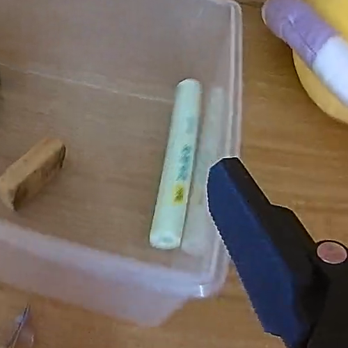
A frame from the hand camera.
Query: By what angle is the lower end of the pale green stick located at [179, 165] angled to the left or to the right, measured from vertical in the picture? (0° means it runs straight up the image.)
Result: Left by 9°.
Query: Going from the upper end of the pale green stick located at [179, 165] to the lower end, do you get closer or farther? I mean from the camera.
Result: Closer.
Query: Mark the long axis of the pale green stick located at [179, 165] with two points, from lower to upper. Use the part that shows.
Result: [163, 250] and [191, 78]
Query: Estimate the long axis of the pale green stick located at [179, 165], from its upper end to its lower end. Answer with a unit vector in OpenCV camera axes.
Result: (-0.13, 0.81, -0.57)
